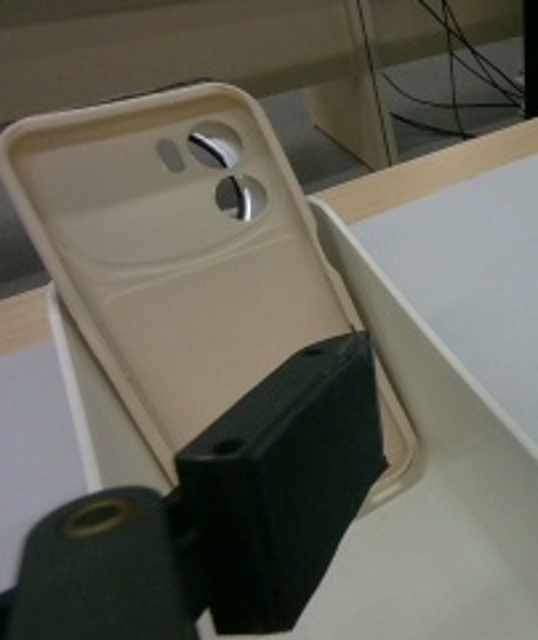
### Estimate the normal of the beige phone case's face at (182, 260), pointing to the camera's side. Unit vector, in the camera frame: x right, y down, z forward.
[0.06, -0.04, -1.00]

